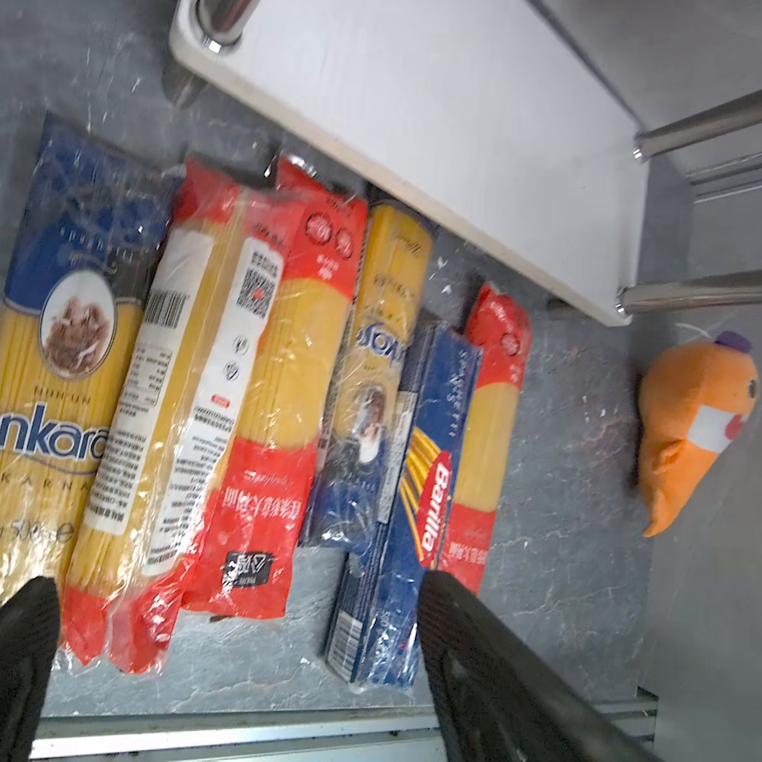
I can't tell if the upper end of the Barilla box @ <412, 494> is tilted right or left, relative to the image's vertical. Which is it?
right
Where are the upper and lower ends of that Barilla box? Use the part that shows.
<454, 319> and <365, 691>
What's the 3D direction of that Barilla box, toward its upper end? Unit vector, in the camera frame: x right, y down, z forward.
[0.26, -0.94, 0.21]
